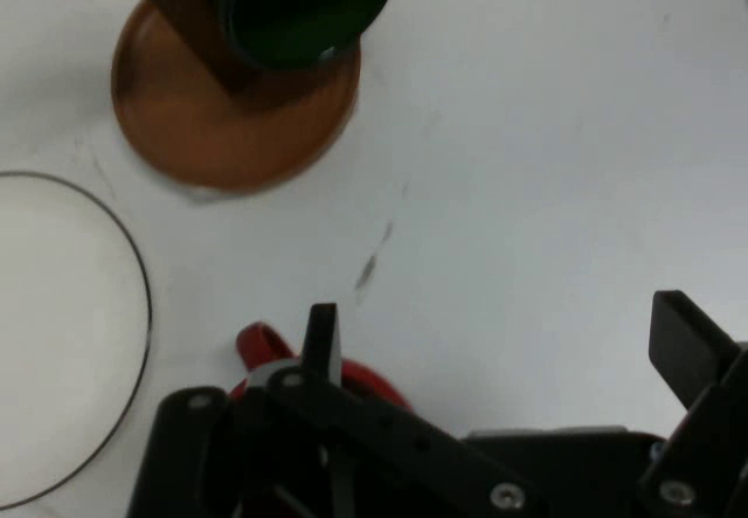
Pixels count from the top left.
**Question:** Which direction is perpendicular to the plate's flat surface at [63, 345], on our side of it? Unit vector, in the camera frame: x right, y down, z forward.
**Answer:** (-0.11, -0.20, -0.97)

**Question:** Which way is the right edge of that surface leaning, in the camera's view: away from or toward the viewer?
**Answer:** Toward

